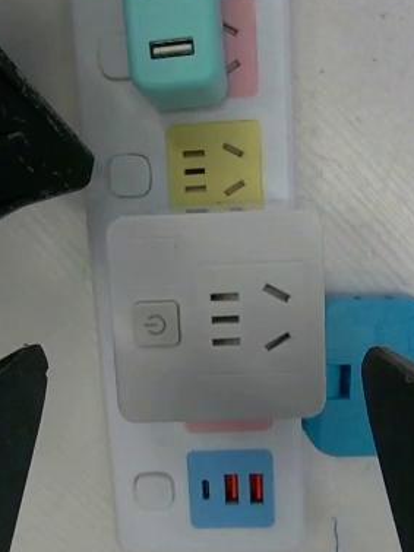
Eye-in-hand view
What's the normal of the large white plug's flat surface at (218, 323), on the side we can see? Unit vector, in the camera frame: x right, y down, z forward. (-0.09, 0.17, -0.98)
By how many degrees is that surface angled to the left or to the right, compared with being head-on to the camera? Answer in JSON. {"direction": "left", "degrees": 4}
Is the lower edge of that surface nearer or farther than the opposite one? farther
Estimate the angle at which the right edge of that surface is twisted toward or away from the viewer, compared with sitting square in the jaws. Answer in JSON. {"direction": "toward", "degrees": 5}
